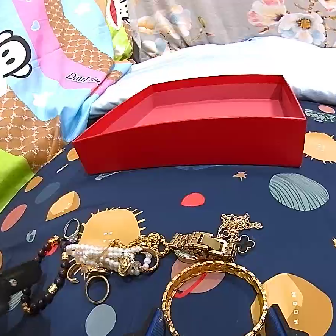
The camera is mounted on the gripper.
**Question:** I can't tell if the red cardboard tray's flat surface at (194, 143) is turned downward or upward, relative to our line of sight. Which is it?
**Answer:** down

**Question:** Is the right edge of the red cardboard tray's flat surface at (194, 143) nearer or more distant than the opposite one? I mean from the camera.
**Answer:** nearer

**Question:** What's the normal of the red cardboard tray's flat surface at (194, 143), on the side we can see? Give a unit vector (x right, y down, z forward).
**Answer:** x=-0.29, y=0.56, z=-0.78

